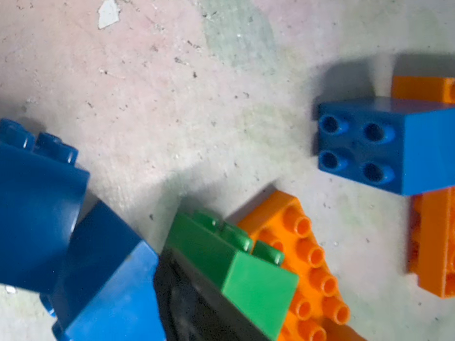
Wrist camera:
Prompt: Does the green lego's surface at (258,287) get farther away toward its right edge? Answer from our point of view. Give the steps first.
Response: Normal (right, down, forward): x=0.67, y=0.28, z=-0.69
Result: yep

